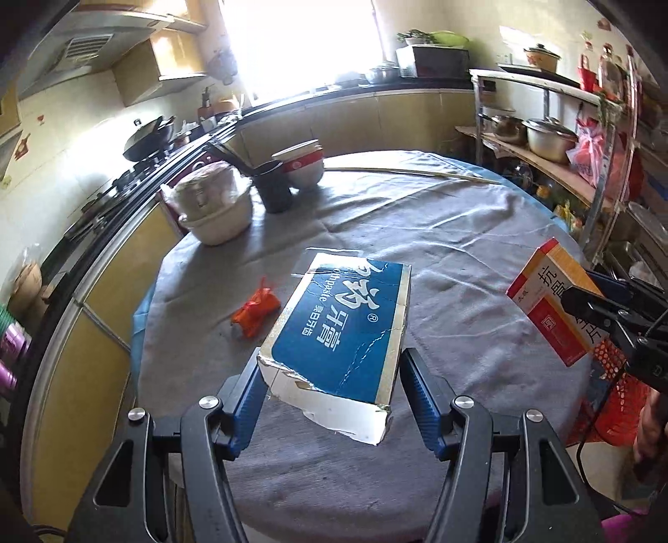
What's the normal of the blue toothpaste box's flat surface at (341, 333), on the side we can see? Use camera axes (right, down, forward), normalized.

(0.02, -0.77, -0.64)

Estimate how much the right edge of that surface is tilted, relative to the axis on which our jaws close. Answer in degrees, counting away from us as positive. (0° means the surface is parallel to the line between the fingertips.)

0

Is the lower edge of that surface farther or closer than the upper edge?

closer

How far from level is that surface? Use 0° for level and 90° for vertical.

14°

